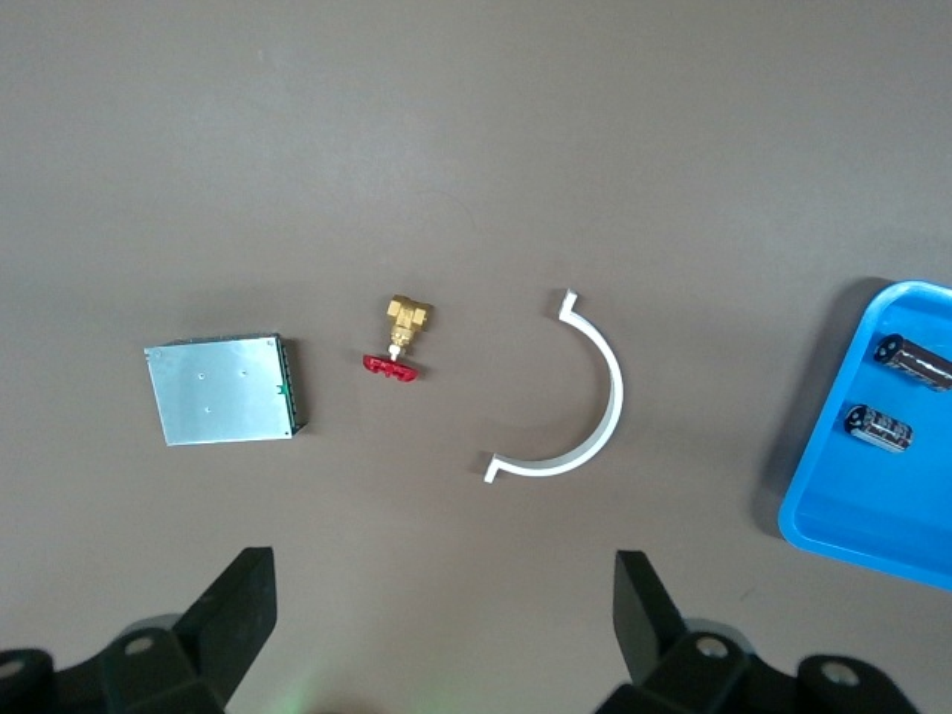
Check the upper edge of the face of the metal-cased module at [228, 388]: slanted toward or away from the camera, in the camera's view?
Toward
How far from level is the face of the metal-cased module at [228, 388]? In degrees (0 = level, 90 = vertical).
0 deg
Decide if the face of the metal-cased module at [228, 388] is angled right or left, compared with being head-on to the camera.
Left
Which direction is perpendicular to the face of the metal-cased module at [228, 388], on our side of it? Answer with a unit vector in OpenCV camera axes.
[-0.08, 0.22, -0.97]
